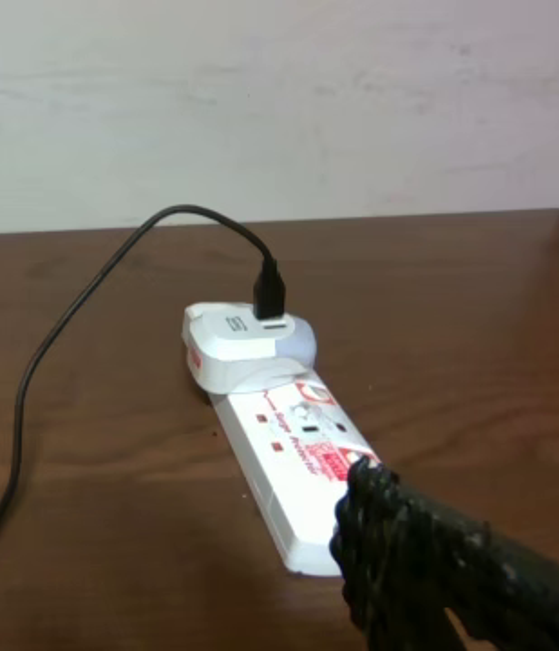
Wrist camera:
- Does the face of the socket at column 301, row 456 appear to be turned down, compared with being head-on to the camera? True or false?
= false
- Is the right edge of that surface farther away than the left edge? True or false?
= true
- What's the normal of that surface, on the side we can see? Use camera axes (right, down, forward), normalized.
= [0.12, -0.86, -0.50]
